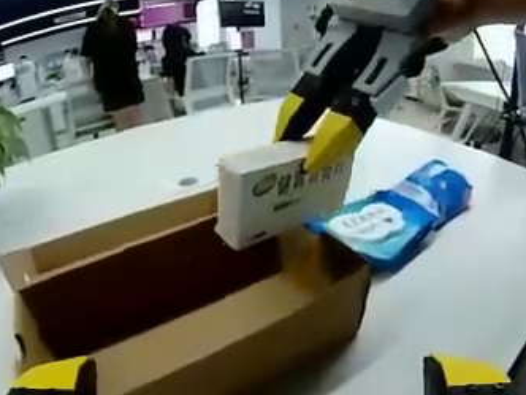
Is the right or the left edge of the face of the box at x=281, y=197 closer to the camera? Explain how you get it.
Normal (right, down, forward): [0.58, 0.41, -0.70]
Result: Left
